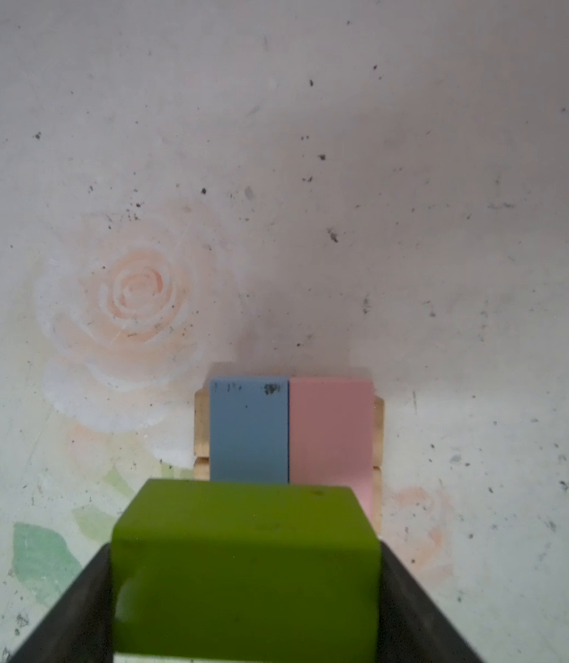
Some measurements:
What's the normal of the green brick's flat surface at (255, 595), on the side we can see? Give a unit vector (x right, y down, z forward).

x=0.06, y=-0.09, z=-0.99

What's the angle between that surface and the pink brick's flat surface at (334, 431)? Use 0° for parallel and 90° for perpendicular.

6 deg

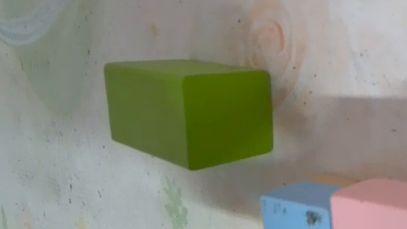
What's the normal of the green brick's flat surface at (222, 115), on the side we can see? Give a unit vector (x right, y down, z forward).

x=0.43, y=0.12, z=-0.89

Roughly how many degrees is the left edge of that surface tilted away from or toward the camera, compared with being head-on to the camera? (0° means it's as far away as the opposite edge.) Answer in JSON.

{"direction": "toward", "degrees": 28}

